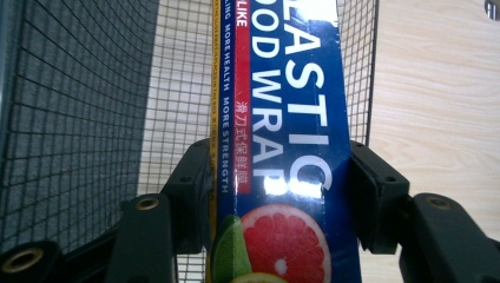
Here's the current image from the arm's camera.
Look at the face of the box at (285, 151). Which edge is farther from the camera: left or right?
the right edge
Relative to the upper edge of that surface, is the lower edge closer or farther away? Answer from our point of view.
closer
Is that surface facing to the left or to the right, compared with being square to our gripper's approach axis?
to the right
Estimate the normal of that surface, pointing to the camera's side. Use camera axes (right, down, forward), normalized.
x=0.19, y=-0.22, z=-0.96
